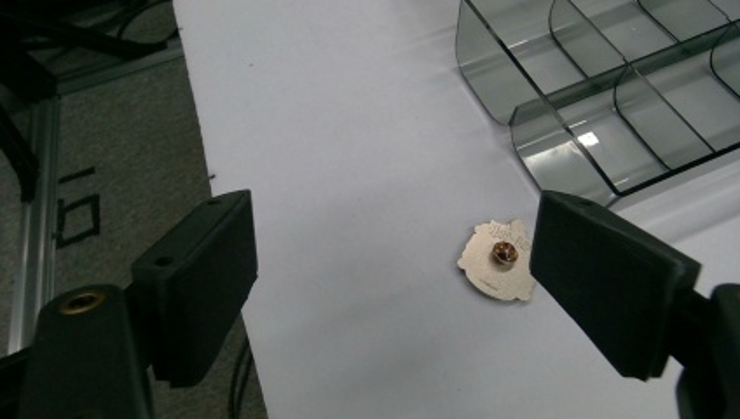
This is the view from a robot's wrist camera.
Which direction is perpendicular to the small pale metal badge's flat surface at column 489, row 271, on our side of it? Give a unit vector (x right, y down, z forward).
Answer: [-0.02, -0.43, -0.90]
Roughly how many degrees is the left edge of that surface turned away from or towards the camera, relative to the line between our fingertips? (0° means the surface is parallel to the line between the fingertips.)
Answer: 1 degree away
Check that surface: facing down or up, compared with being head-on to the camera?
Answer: up
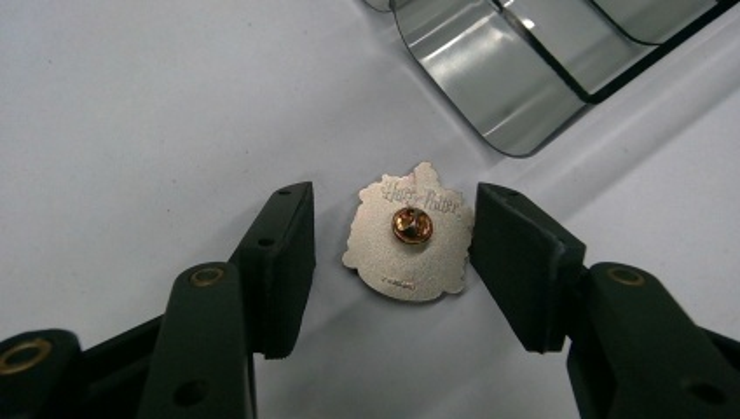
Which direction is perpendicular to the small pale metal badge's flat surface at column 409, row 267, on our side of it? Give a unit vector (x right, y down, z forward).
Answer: [0.01, -0.20, -0.98]
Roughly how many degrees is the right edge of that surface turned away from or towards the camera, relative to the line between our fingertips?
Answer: 1 degree away
